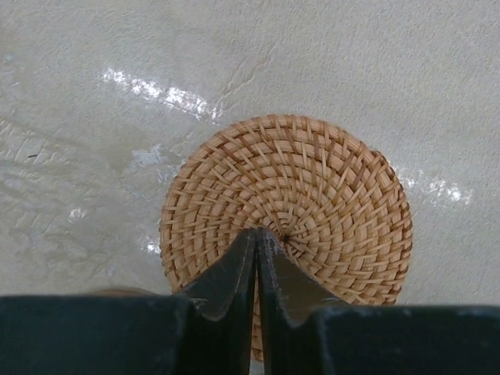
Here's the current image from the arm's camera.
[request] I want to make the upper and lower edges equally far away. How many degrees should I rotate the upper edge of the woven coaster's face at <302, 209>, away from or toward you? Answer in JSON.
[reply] {"turn": "away", "degrees": 8}
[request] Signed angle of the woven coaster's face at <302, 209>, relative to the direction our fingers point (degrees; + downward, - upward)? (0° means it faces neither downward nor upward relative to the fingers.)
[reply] -45
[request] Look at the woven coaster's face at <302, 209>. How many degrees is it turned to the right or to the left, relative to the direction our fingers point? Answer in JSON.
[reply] {"direction": "left", "degrees": 5}
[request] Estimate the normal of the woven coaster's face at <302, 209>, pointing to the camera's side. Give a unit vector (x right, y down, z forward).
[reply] [-0.09, 0.07, -0.99]
